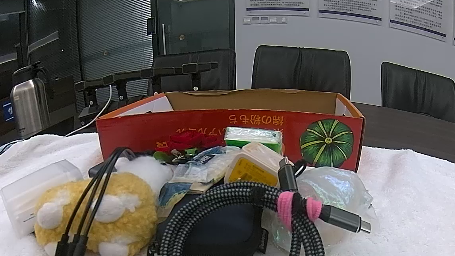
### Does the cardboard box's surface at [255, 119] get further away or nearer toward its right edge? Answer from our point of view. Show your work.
Normal (right, down, forward): (-0.22, 0.27, -0.94)
Result: Nearer.

